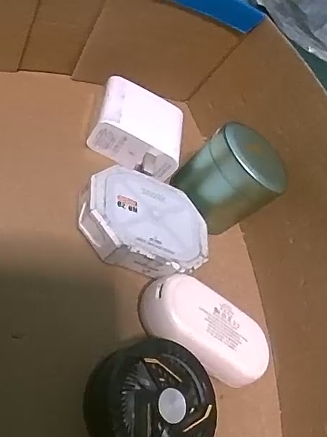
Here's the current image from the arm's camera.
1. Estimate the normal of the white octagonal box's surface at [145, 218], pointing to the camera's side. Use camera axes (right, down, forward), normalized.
(0.51, -0.46, -0.72)
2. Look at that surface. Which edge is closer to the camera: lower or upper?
The lower edge.
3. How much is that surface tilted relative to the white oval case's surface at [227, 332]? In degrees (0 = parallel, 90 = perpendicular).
2 degrees.
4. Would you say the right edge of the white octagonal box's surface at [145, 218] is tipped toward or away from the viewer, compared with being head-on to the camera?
Away from the viewer.
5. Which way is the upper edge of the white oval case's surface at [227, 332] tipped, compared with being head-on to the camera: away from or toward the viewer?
Away from the viewer.
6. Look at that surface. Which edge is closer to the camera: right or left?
The left edge.
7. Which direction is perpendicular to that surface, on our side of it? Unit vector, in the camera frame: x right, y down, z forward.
(0.54, -0.48, -0.70)
